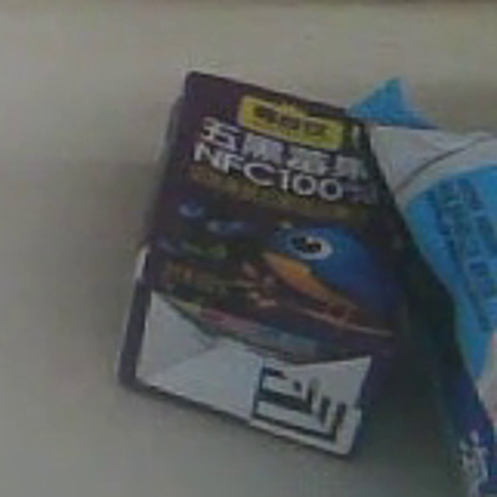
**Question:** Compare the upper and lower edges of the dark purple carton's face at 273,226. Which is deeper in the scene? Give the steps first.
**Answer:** Normal (right, down, forward): [0.29, -0.75, -0.60]
Result: Upper.

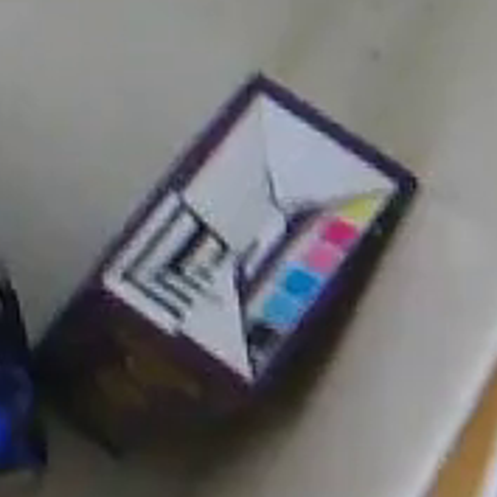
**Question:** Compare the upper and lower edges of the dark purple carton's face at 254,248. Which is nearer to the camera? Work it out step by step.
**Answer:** Normal (right, down, forward): [0.21, -0.33, -0.92]
Result: Lower.

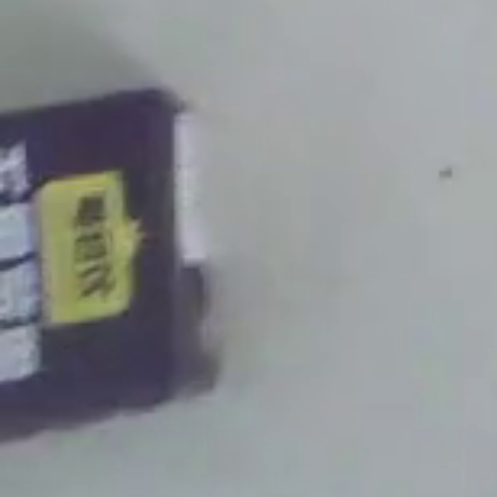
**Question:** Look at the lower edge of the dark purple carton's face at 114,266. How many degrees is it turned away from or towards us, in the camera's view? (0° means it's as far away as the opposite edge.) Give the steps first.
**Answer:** Normal (right, down, forward): [-0.18, -0.09, -0.98]
Result: Towards by 5 degrees.

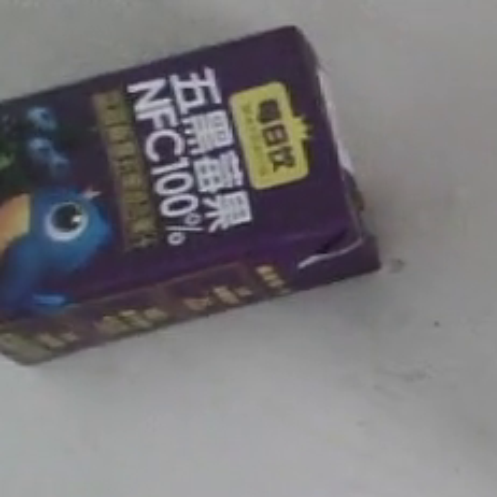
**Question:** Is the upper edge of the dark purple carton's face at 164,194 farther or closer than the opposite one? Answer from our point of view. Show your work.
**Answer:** Normal (right, down, forward): [-0.30, -0.35, -0.89]
Result: Farther.

